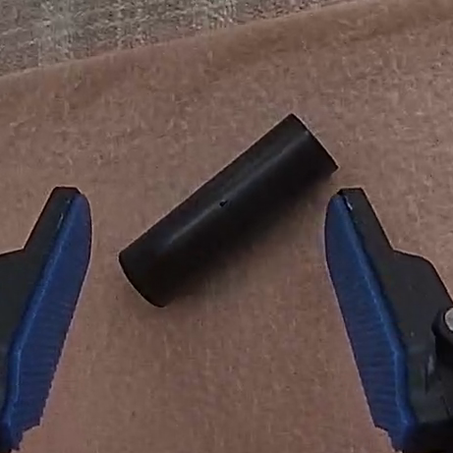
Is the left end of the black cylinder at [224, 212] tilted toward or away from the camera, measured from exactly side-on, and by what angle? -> 7° away from the camera
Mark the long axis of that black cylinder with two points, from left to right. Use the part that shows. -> [134, 288] and [312, 133]
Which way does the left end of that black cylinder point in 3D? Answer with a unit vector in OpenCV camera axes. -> [-0.75, 0.65, 0.12]
